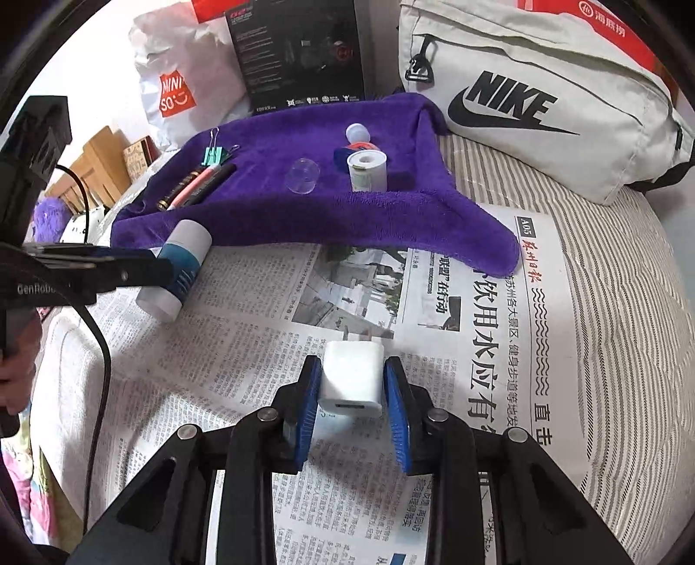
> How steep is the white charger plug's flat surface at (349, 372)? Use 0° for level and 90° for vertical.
1°
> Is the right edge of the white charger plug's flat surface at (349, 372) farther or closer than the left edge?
Closer
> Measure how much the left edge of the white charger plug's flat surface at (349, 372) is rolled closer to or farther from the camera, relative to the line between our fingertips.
7° farther from the camera
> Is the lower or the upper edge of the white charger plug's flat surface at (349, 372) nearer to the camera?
The lower edge
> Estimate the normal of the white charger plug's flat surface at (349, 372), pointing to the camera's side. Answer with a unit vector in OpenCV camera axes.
(-0.14, -0.60, -0.78)
